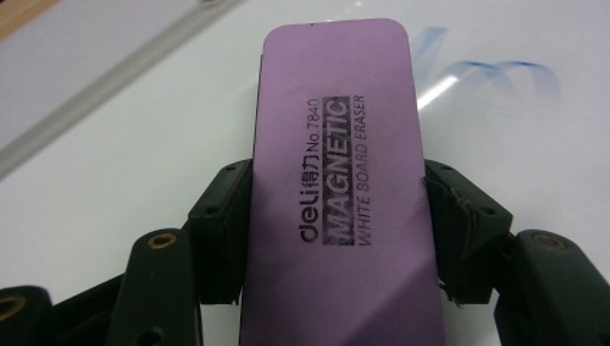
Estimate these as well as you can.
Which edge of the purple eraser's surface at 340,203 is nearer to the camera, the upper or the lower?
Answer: the lower edge
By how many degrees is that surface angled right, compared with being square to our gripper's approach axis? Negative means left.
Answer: -6
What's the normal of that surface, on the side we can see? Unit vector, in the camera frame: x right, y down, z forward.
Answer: x=-0.09, y=-0.33, z=-0.94
